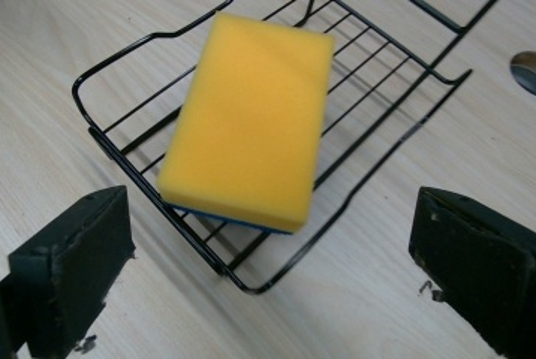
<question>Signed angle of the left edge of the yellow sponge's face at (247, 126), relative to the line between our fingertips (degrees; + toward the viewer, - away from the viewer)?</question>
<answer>3</answer>
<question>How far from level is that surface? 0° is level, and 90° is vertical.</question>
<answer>1 deg</answer>
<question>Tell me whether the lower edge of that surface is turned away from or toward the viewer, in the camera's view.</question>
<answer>Toward</answer>
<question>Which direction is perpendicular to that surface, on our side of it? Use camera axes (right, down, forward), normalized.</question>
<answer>[0.13, -0.37, -0.92]</answer>
